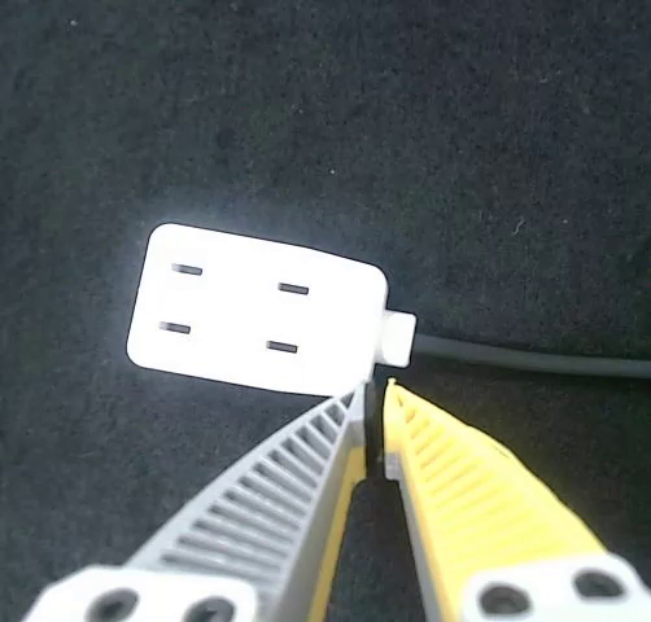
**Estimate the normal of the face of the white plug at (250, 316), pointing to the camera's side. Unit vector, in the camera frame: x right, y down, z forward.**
[-0.14, -0.07, -0.99]

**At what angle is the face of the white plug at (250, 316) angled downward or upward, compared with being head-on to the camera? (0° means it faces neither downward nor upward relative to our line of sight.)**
Up by 4°.

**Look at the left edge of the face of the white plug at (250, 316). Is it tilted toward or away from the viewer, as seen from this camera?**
Away.

